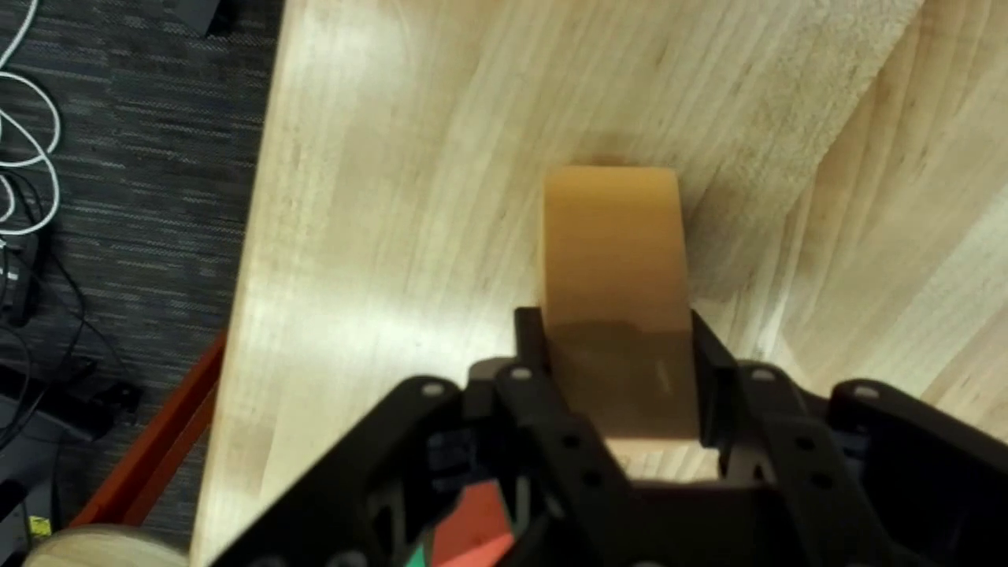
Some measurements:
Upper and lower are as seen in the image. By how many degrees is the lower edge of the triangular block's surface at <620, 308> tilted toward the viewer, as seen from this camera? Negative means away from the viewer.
13

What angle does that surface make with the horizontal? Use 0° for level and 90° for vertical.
42 degrees

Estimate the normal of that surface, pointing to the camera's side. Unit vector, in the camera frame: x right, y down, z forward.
[-0.05, -0.27, -0.96]

